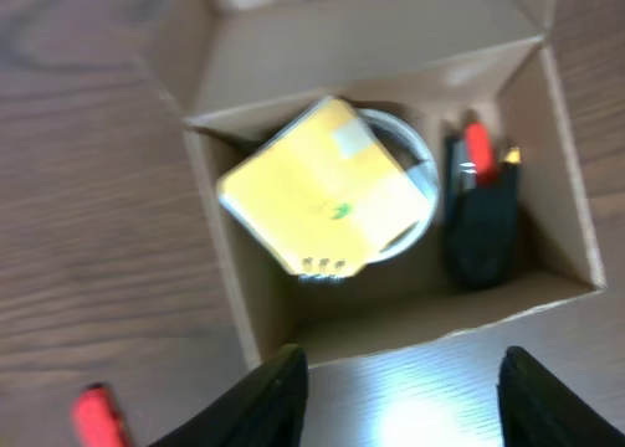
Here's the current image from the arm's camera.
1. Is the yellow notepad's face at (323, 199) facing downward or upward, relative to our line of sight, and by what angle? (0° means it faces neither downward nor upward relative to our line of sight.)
4 degrees upward.
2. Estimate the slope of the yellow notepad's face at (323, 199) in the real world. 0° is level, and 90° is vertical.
3 degrees.
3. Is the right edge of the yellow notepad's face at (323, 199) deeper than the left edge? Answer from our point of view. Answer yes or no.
No.
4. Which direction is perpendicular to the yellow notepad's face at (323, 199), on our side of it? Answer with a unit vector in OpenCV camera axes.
[-0.20, -0.02, -0.98]
